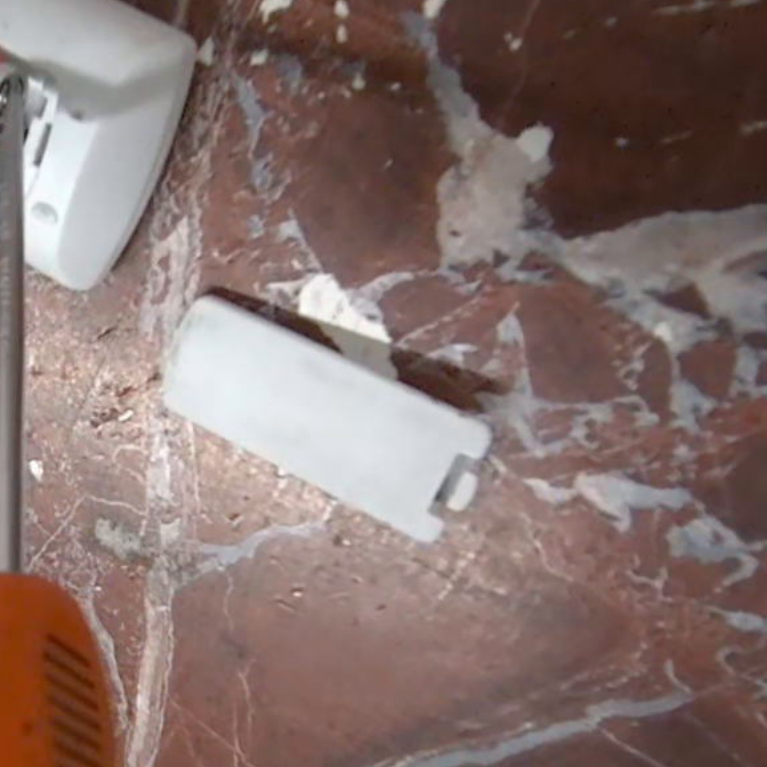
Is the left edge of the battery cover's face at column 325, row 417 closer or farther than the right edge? Farther.
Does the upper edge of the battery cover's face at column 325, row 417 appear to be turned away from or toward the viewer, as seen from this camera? Toward.
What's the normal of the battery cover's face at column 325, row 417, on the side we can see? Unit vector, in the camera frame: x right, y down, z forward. (-0.22, 0.21, -0.95)
